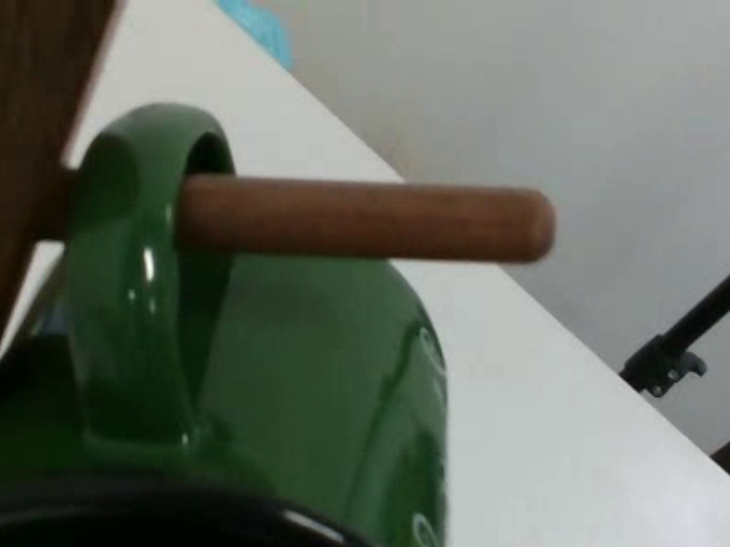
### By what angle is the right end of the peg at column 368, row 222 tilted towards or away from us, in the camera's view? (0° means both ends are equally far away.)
towards by 4 degrees

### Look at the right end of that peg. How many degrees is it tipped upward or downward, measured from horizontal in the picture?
down by 2 degrees

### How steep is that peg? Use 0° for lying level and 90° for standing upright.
28 degrees

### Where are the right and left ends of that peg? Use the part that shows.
column 556, row 229 and column 179, row 214

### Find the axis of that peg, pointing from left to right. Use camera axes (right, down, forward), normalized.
[1.00, 0.04, -0.07]

